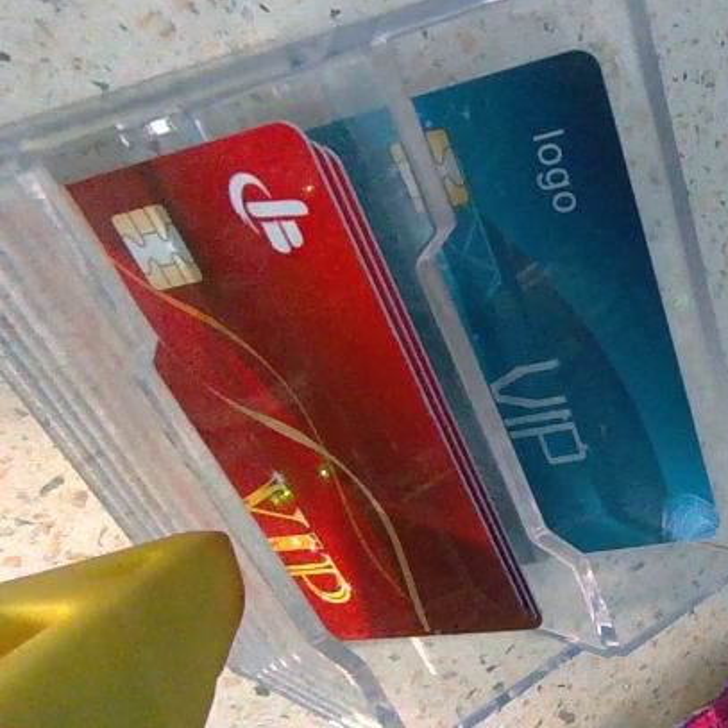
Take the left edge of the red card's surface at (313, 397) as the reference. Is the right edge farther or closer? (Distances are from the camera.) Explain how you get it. Normal (right, down, forward): [-0.32, 0.51, -0.80]
Result: closer
